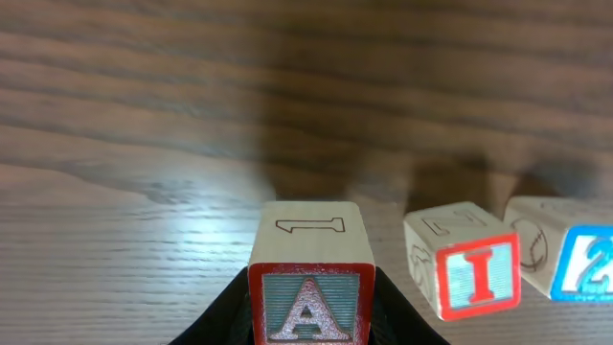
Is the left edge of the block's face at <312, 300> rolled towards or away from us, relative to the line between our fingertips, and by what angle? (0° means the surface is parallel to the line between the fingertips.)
towards us by 3°
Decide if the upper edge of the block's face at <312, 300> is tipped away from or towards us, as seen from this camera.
towards us
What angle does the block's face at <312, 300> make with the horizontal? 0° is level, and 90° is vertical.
1°
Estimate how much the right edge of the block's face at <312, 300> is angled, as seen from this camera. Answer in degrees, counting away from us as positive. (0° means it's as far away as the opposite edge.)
4
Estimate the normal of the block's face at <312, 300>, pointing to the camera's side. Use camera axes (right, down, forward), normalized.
x=0.04, y=0.26, z=-0.97
